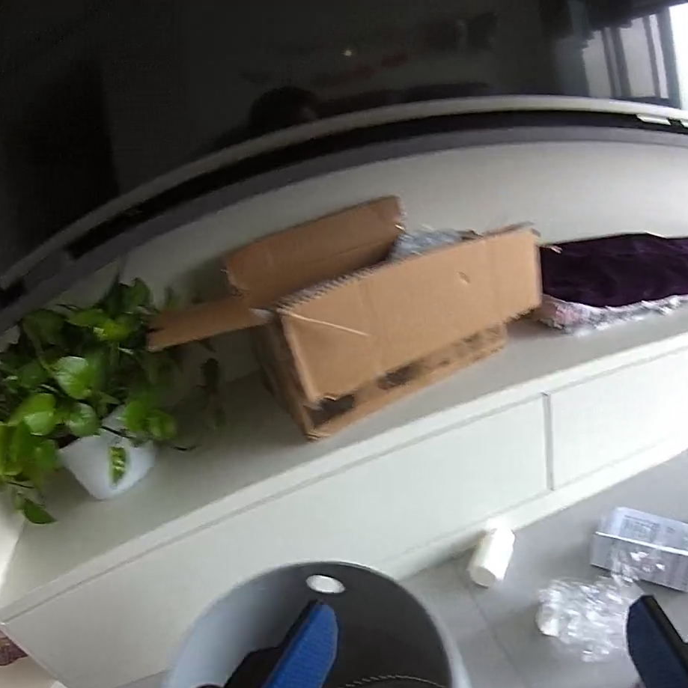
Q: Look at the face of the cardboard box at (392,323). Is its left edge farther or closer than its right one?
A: Closer
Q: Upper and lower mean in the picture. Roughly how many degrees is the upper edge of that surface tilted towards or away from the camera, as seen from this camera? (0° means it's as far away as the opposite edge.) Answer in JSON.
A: {"direction": "towards", "degrees": 13}
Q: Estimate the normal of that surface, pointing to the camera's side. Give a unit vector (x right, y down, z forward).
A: (0.41, 0.22, -0.88)
